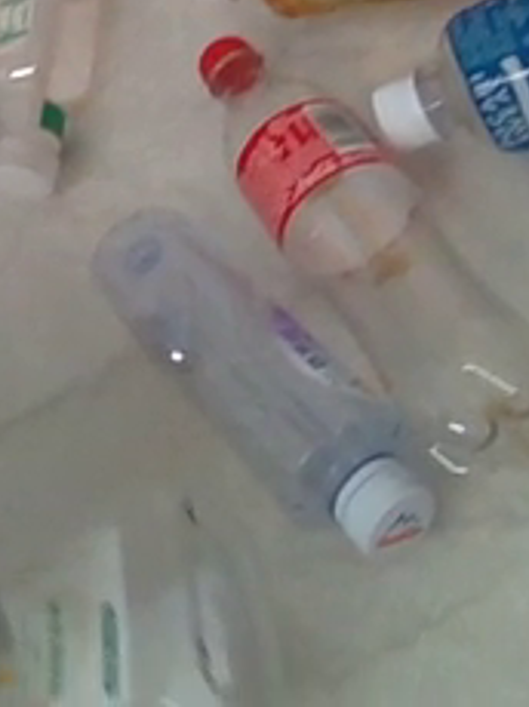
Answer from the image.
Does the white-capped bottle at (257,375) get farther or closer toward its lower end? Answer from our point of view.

Closer.

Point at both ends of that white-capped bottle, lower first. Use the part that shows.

(417,539) and (115,229)

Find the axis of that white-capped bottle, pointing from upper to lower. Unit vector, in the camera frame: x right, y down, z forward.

[0.59, 0.57, -0.57]

